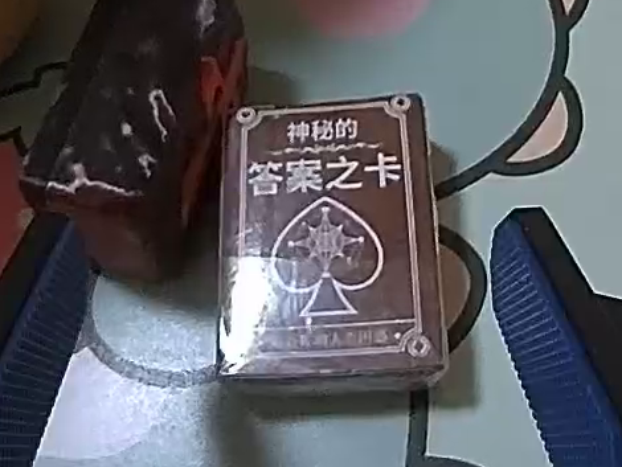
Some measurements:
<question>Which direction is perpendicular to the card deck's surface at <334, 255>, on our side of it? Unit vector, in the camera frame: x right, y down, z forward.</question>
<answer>x=-0.13, y=-0.33, z=-0.93</answer>
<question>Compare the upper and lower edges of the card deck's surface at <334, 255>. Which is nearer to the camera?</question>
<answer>Lower</answer>
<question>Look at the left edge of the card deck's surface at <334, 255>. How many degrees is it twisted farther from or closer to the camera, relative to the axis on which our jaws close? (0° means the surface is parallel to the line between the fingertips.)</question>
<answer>Farther by 9°</answer>
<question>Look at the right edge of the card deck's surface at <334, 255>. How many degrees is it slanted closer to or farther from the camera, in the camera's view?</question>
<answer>Closer by 6°</answer>
